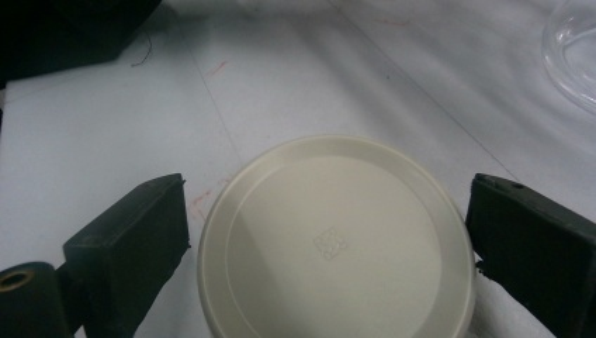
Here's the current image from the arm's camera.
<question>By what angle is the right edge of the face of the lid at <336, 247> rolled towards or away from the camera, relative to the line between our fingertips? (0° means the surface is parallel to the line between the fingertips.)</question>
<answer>Towards by 6°.</answer>
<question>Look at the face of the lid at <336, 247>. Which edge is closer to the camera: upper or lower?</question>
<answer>Lower.</answer>
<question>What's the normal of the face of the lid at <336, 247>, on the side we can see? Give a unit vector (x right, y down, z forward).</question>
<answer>[-0.10, -0.54, -0.84]</answer>
